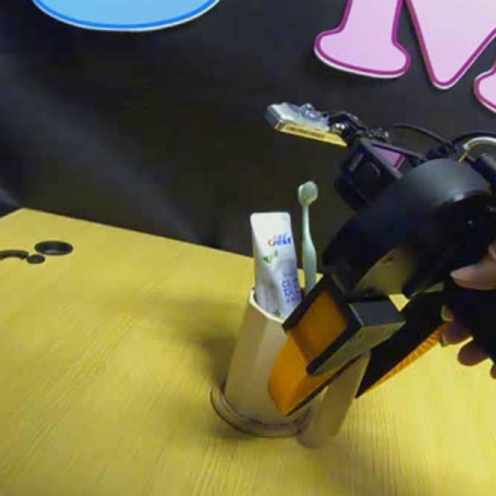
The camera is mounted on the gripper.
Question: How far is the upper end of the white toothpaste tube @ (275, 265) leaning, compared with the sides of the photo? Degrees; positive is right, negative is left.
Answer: -4

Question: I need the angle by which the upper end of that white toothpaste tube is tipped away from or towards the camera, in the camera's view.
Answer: away by 12 deg

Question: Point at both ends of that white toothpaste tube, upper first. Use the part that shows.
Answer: (270, 212) and (279, 318)

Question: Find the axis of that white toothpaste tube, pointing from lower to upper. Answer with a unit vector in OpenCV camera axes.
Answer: [-0.06, -0.97, 0.24]

